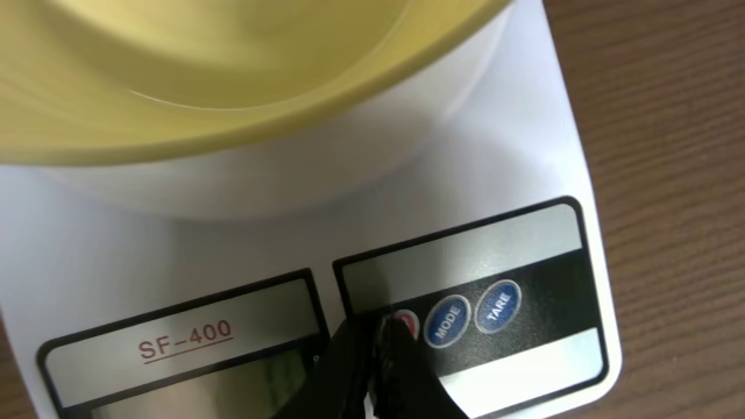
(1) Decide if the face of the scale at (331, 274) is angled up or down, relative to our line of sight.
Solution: down
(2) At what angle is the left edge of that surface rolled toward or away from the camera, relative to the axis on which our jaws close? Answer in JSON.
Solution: {"direction": "toward", "degrees": 6}
